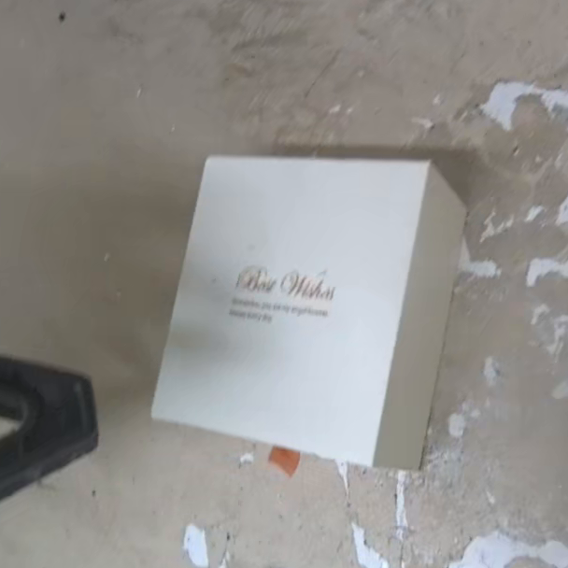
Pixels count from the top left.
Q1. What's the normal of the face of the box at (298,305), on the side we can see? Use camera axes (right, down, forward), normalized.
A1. [-0.58, -0.27, -0.77]

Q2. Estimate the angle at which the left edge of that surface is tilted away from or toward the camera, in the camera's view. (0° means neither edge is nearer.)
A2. 35 degrees away

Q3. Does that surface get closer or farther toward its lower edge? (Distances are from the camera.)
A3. closer

